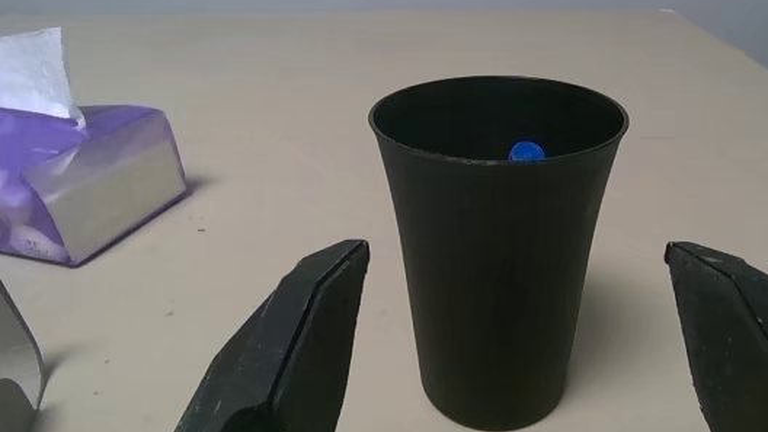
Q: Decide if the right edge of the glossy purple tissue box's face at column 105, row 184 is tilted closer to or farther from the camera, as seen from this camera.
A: farther from the camera
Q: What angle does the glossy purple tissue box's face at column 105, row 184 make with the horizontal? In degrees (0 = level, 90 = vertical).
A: 84°
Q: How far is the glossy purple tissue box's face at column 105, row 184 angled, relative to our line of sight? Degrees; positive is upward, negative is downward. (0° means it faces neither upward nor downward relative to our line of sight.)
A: -2
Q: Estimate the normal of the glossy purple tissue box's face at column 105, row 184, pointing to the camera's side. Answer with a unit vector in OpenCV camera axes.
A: [0.90, 0.05, -0.44]
